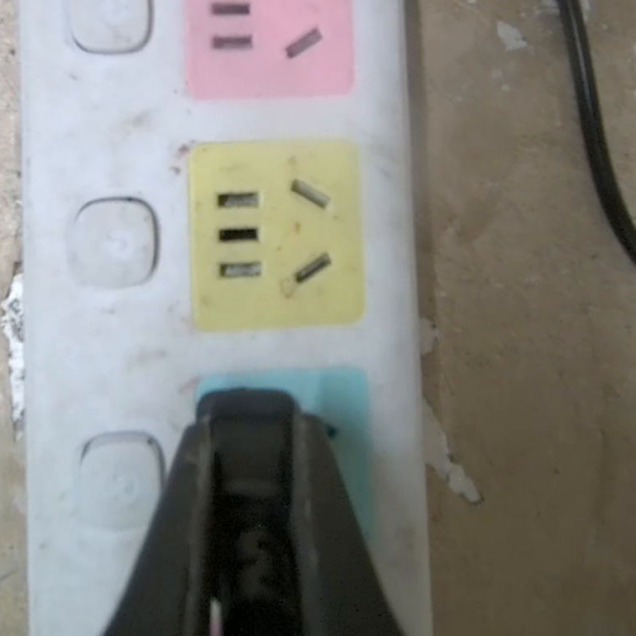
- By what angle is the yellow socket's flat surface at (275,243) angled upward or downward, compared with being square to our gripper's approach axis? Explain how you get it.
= Normal (right, down, forward): (0.20, 0.21, -0.96)
Fingers: (-0.10, -0.68, 0.72)
Result: 31° up
